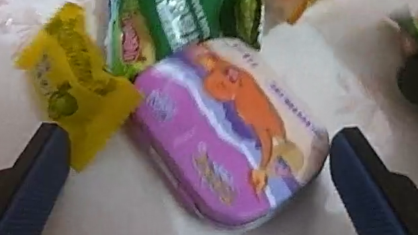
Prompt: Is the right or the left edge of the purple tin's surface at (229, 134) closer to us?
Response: The left edge

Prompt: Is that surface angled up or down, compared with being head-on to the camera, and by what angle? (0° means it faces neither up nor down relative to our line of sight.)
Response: 28 degrees up

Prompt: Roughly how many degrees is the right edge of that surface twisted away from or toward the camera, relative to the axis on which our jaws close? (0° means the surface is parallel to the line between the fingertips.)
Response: 7 degrees away from the camera

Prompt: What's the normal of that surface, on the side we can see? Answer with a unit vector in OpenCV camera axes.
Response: x=0.16, y=-0.50, z=-0.85

